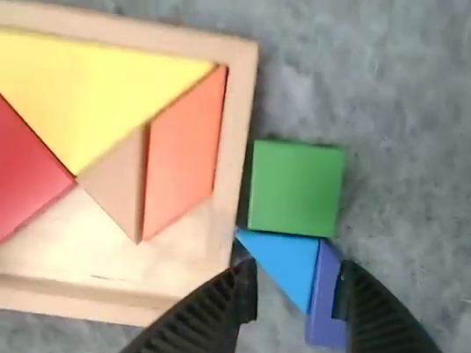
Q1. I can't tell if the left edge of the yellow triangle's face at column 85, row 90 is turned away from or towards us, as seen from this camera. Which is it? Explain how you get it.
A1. Normal (right, down, forward): (-0.10, 0.17, -0.98)
Result: away from us

